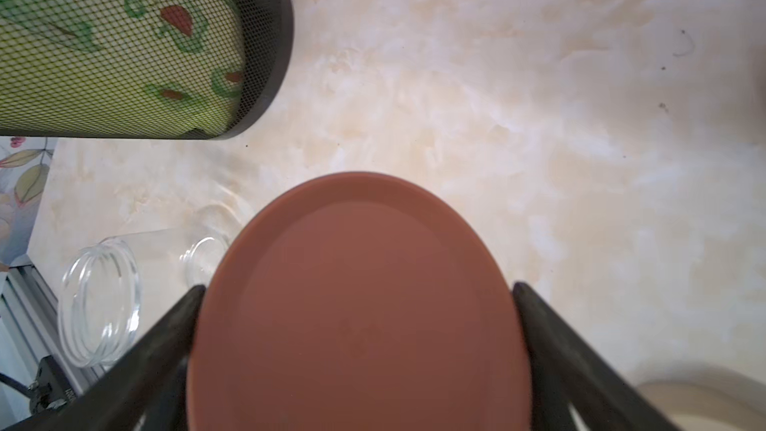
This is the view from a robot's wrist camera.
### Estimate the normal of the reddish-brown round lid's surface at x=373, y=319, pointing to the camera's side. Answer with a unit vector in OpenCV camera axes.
x=0.11, y=-0.21, z=-0.97

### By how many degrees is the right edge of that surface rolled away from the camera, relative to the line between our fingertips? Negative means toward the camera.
2

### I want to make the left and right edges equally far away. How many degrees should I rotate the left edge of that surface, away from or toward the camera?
turn it 5 degrees away from the camera

